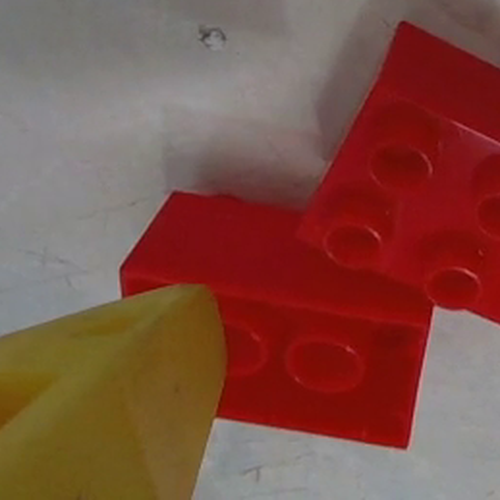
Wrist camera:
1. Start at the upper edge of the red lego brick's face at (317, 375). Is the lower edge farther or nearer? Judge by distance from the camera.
farther
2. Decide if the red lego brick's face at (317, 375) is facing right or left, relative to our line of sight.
left
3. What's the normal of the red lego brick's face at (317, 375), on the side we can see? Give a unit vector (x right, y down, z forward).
(-0.32, 0.61, -0.73)
